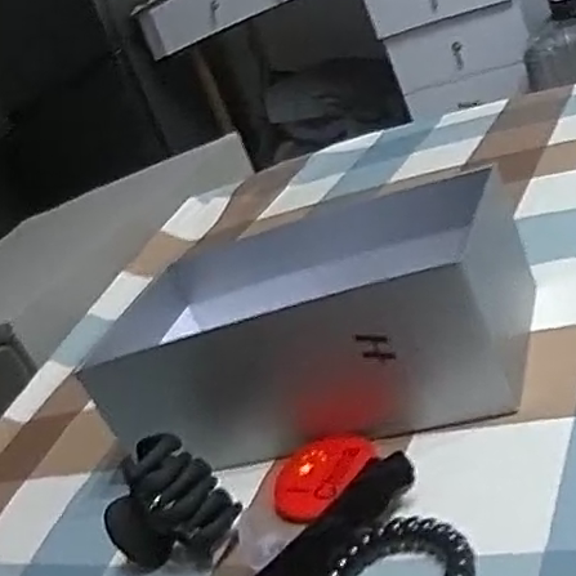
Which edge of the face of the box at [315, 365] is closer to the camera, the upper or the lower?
the upper edge

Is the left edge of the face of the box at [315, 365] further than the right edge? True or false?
true

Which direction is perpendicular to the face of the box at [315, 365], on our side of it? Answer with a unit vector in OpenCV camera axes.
[-0.33, 0.47, -0.82]

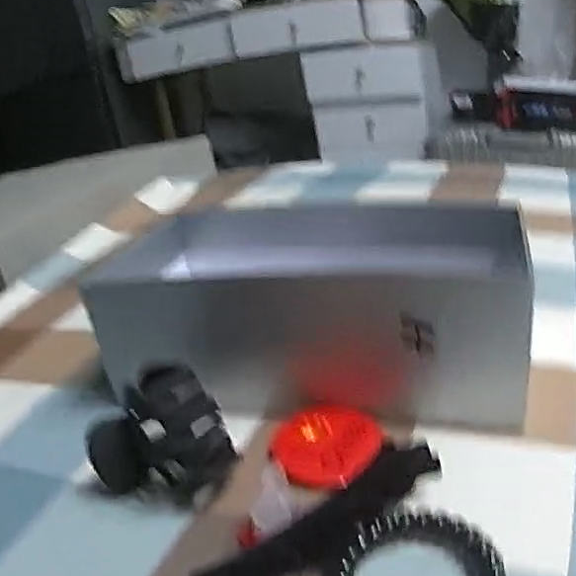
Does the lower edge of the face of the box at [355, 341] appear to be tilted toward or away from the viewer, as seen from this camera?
away from the viewer

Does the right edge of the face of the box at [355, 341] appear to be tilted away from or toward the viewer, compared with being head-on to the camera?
toward the viewer

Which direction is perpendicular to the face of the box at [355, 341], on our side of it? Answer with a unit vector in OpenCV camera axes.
[-0.28, 0.40, -0.87]

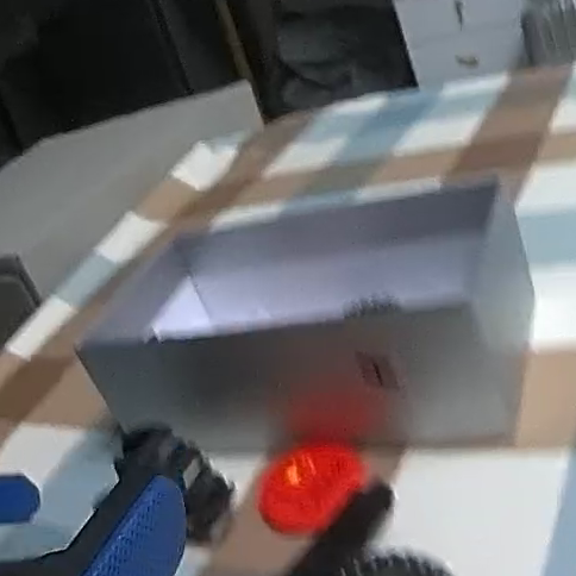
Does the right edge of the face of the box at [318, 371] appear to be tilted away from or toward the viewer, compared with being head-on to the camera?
toward the viewer

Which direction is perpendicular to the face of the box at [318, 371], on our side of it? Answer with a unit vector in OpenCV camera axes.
[-0.36, 0.54, -0.76]

